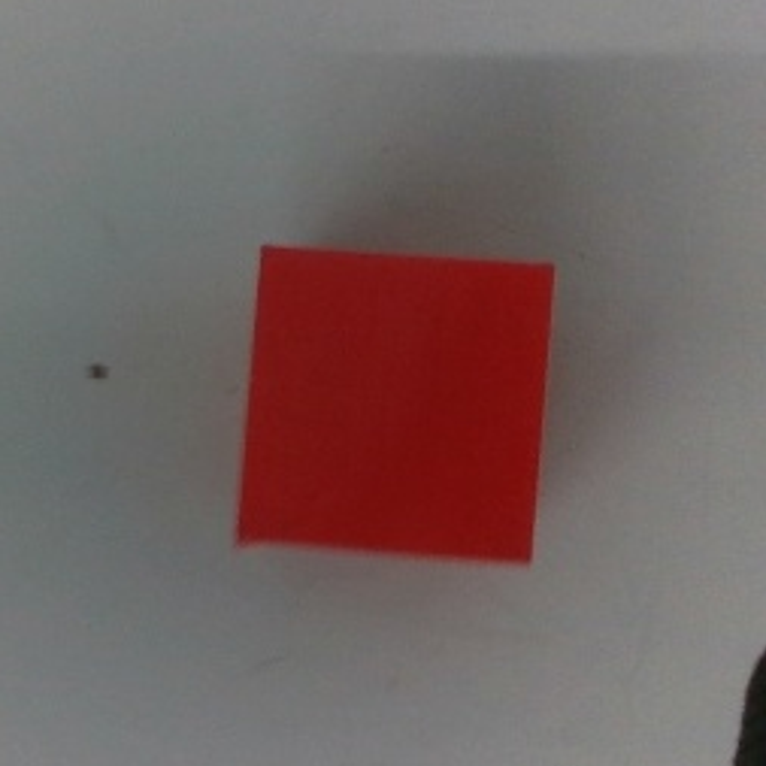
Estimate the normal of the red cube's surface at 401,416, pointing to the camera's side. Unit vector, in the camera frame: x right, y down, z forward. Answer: [0.00, -0.03, -1.00]
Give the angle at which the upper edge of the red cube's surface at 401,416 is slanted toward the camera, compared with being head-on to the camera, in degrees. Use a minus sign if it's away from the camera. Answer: -1
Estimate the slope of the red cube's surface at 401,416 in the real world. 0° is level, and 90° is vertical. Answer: 2 degrees
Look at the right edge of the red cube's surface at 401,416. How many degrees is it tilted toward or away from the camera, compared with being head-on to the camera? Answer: away by 1 degree
